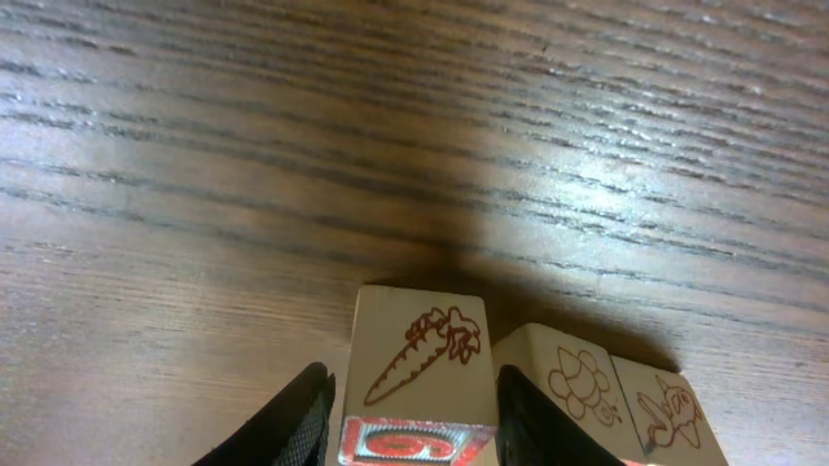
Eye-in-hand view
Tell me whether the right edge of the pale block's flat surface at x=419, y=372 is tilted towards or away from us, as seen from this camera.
Away
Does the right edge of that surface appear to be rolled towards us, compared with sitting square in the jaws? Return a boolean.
False
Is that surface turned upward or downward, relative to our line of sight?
Up
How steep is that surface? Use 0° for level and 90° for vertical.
86 deg
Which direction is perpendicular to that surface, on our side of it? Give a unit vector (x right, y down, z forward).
[0.18, -0.65, -0.74]
